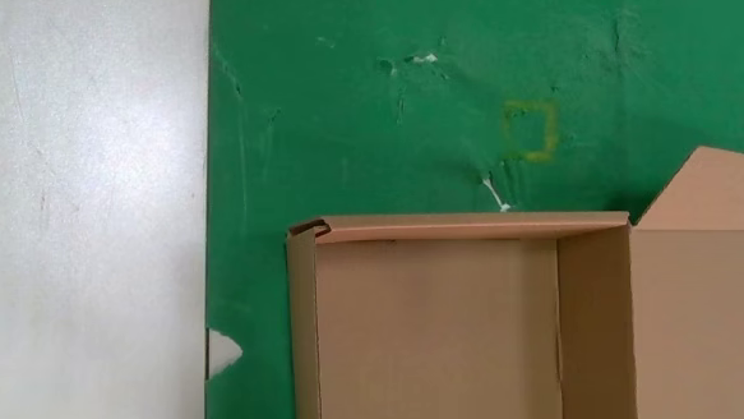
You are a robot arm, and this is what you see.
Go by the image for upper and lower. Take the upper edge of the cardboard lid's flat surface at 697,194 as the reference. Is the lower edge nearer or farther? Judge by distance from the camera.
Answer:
Farther.
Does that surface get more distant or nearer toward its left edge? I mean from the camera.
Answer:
Nearer.
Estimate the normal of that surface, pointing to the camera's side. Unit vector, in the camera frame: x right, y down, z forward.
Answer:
(0.46, 0.34, -0.82)
